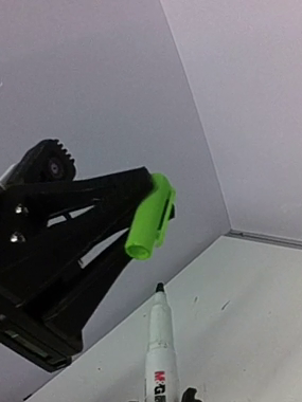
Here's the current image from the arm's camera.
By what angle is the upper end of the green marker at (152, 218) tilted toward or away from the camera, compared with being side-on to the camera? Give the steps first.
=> Ends: upper (169, 177); lower (135, 259)
Axis, lower to upper (right, down, forward): [0.32, -0.74, 0.59]
Result: 35 deg away from the camera
